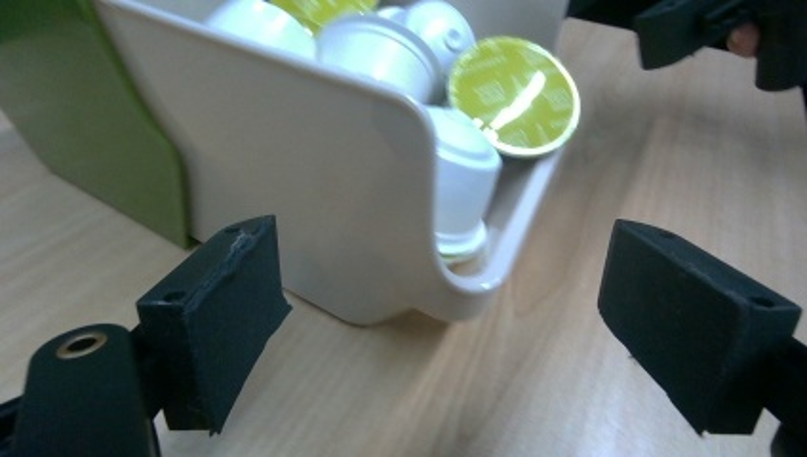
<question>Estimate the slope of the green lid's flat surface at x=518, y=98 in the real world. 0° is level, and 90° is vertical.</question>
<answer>26 deg</answer>
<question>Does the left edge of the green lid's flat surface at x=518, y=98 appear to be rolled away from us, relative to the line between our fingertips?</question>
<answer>No</answer>
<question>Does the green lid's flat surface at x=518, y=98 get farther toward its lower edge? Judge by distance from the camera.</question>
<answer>No</answer>
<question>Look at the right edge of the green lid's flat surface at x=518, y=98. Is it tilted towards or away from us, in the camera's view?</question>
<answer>Away from us</answer>
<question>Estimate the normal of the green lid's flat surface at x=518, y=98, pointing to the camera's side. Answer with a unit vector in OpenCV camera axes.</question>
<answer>x=0.14, y=-0.30, z=-0.94</answer>
